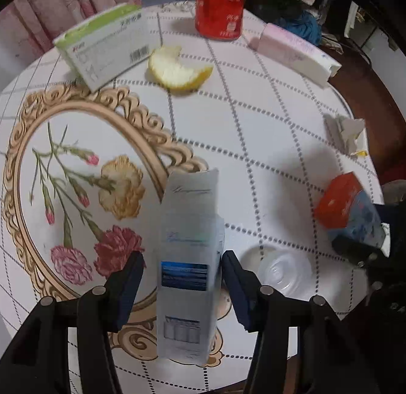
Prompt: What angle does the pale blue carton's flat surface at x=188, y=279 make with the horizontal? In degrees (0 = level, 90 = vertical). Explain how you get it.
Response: Normal (right, down, forward): x=-0.13, y=-0.15, z=-0.98
Up: x=0.07, y=-0.16, z=-0.98
Result: 12°

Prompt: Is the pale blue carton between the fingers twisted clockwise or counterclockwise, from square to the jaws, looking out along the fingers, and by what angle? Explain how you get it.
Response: Ends: upper x=194, y=167; lower x=182, y=365
Axis, lower to upper (right, down, forward): x=0.04, y=-0.99, z=0.17
Fingers: x=-0.12, y=-0.22, z=0.97
Result: 3° CW

